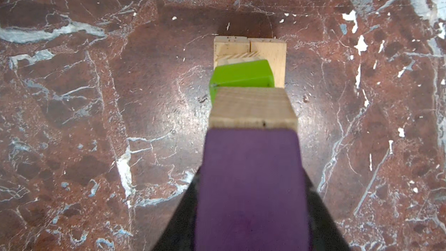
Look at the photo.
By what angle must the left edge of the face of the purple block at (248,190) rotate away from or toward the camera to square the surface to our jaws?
turn it 1° toward the camera
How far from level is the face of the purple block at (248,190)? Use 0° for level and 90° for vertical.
46°
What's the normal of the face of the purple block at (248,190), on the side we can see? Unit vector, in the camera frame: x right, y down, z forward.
x=-0.09, y=-0.31, z=-0.95
